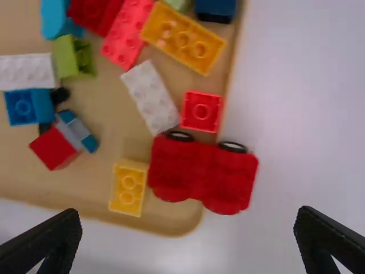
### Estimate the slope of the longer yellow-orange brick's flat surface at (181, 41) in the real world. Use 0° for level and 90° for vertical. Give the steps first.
Normal (right, down, forward): (-0.14, 0.20, -0.97)
Up: (-0.13, 0.17, -0.98)
Result: 2°.

